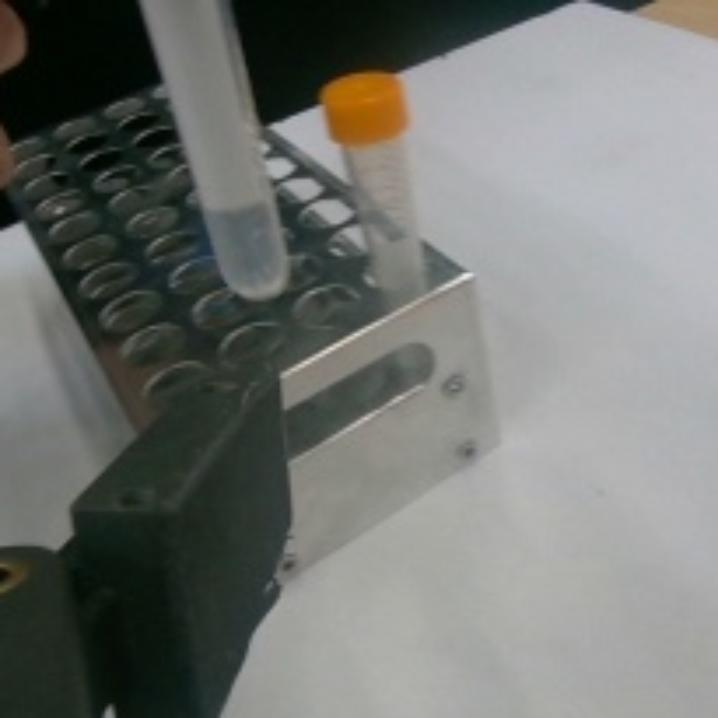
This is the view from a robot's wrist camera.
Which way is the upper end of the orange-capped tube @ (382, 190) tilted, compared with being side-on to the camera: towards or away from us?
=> Towards.
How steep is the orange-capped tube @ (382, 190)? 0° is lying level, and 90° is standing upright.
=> 86 degrees.
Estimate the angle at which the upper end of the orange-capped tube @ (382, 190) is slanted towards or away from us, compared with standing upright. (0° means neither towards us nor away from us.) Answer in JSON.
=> {"direction": "towards", "degrees": 3}
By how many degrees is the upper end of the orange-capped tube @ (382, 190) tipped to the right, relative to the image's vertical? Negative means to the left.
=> -12
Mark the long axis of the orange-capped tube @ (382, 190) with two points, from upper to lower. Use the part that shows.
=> (358, 74) and (405, 297)
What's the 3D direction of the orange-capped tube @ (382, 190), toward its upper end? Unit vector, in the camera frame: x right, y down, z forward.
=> [-0.20, -0.72, -0.67]
